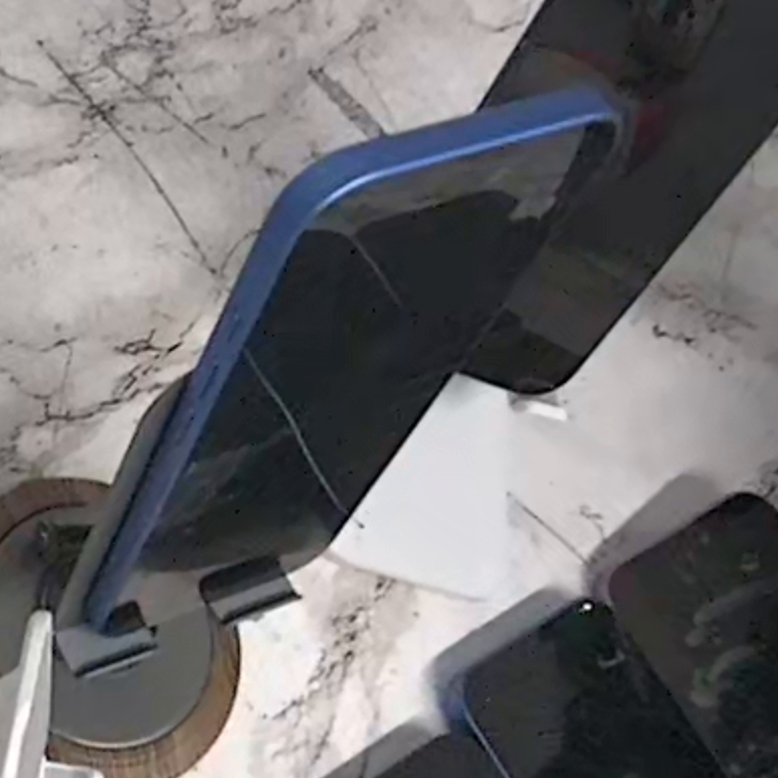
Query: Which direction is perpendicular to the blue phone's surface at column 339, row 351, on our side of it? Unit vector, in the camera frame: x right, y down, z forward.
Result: [0.52, 0.77, -0.36]
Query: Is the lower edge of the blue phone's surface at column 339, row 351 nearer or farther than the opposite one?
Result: farther
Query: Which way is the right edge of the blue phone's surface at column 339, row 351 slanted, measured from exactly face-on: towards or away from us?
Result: away from us
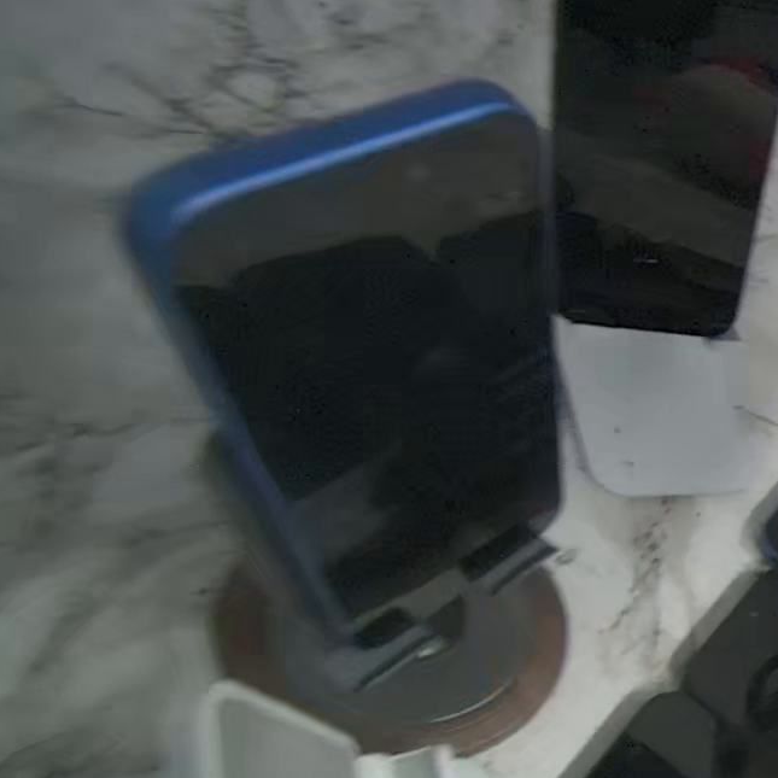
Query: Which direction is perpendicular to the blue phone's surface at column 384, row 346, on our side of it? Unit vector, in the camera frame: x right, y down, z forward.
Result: [0.61, 0.58, -0.54]
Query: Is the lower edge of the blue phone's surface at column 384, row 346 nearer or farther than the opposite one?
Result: farther
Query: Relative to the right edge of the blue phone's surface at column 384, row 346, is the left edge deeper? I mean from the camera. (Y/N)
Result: N
